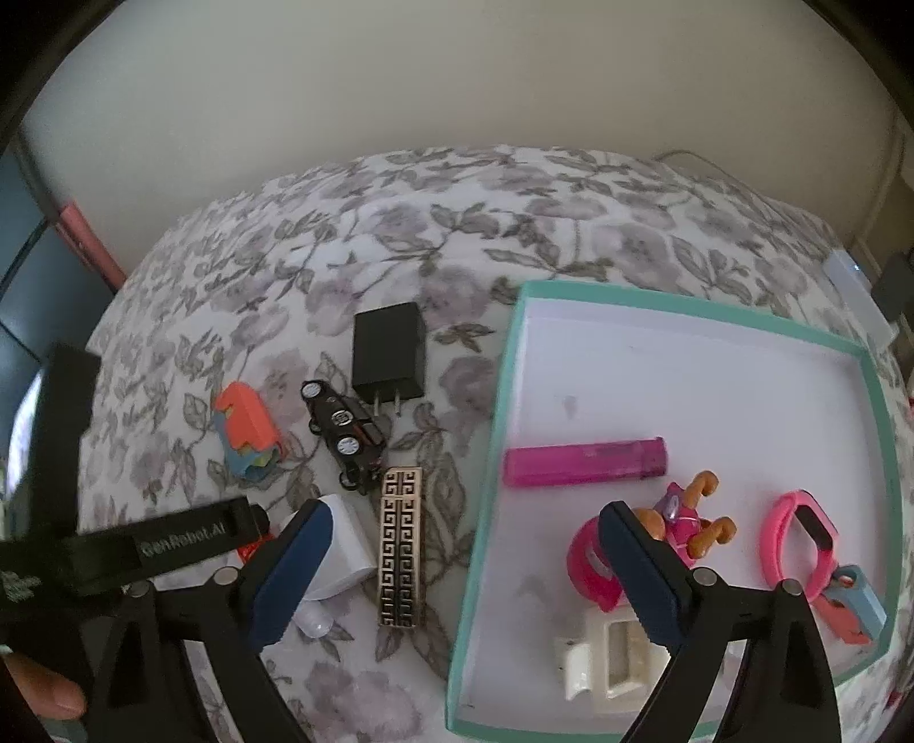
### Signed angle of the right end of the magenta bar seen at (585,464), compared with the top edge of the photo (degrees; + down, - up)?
-6

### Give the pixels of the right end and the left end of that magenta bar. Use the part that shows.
(667,454) and (503,471)

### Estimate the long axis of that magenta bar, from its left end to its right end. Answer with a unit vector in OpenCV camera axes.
x=0.98, y=-0.10, z=-0.18

